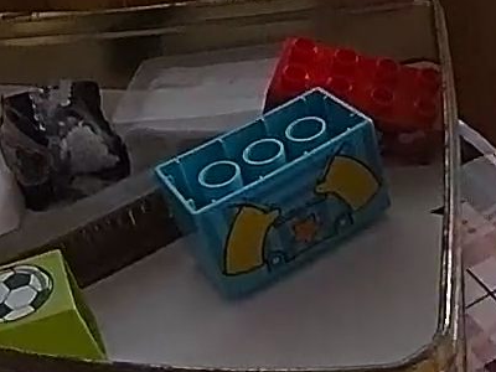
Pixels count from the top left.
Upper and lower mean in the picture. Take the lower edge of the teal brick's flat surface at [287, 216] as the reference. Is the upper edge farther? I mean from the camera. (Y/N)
N
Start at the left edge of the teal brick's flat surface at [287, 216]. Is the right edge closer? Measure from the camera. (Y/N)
N
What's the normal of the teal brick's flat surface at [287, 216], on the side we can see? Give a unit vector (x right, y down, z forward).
(0.42, 0.48, -0.77)
